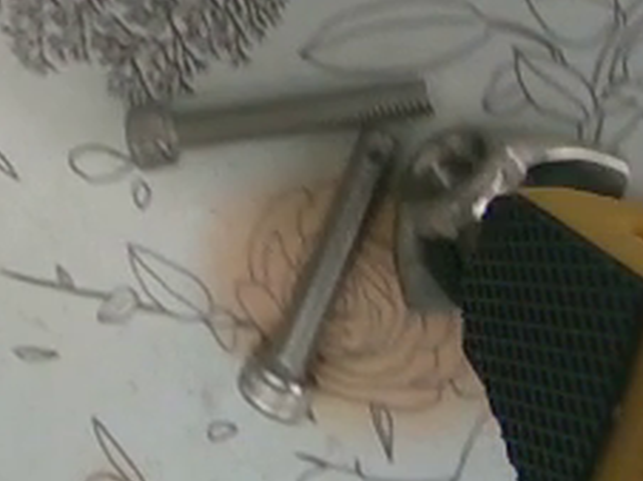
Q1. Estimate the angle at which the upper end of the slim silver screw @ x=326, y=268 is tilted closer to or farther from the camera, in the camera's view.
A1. 16 degrees closer

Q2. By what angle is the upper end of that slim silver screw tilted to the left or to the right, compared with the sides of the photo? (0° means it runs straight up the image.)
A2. 23 degrees right

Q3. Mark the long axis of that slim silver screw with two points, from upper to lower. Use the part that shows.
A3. x=386, y=129 and x=263, y=413

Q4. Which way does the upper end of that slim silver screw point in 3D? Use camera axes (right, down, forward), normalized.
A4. [0.41, -0.87, -0.26]

